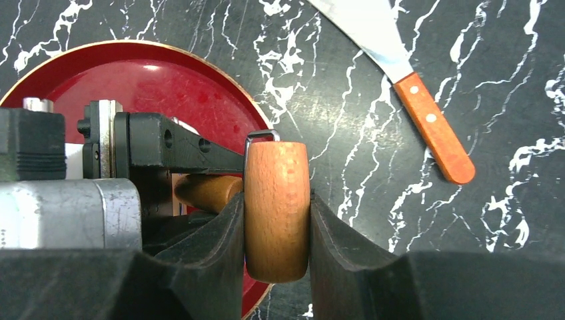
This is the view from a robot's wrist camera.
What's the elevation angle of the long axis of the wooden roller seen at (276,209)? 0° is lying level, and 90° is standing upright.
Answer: 10°
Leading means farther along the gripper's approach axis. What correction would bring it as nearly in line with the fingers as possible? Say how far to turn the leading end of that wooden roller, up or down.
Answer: Turn it down by 34°
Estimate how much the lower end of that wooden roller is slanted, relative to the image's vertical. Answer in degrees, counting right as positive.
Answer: 1
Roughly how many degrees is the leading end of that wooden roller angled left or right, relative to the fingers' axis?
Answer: Left by 1°
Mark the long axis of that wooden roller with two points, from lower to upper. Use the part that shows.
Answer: (277,282) and (275,141)
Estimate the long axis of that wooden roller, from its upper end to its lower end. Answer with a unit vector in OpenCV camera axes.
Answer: (0.02, 0.99, -0.12)
